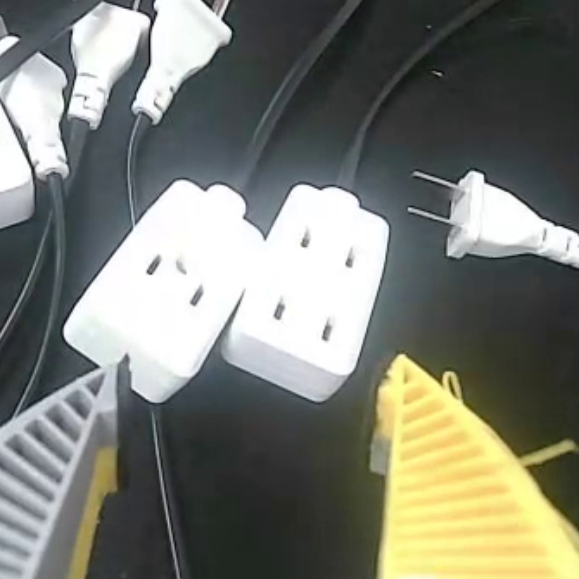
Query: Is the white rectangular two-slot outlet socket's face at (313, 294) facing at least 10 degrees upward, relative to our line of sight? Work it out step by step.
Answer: Normal (right, down, forward): x=0.29, y=-0.44, z=-0.85
Result: yes
